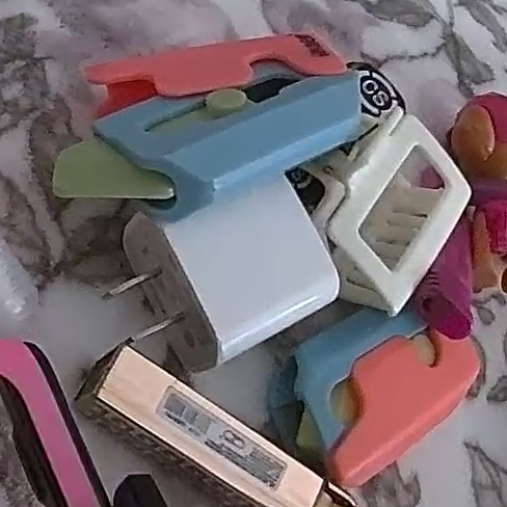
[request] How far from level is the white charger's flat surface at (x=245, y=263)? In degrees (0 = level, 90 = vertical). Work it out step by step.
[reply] Normal (right, down, forward): x=0.48, y=-0.27, z=-0.84
Up: x=0.49, y=-0.34, z=-0.81
Result: 4 deg
